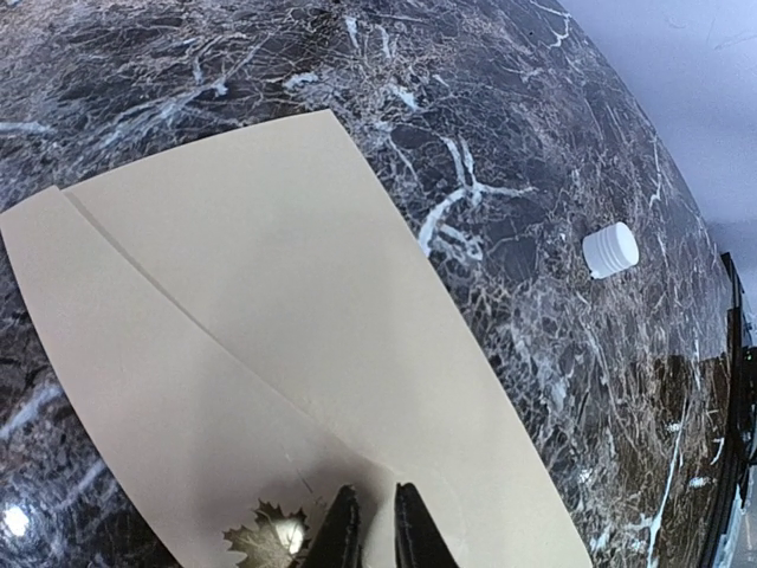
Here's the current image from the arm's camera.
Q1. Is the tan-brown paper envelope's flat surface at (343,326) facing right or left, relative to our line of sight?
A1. Right

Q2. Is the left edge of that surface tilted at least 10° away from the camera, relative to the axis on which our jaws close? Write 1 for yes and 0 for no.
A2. 0

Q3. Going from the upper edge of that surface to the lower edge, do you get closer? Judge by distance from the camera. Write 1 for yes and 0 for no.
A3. 1

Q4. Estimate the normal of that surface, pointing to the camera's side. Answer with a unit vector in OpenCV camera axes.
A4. x=0.49, y=-0.31, z=-0.81

